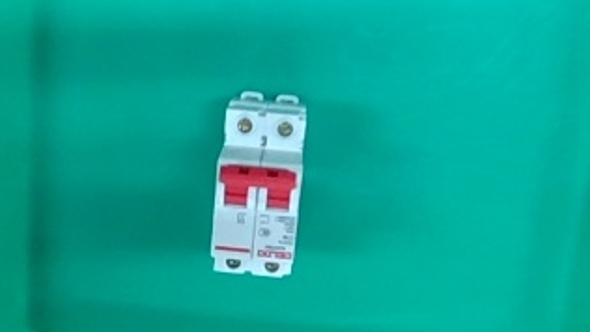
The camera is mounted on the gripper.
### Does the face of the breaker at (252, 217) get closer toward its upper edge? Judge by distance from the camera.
yes

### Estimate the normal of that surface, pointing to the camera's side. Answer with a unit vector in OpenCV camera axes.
(0.02, 0.39, -0.92)

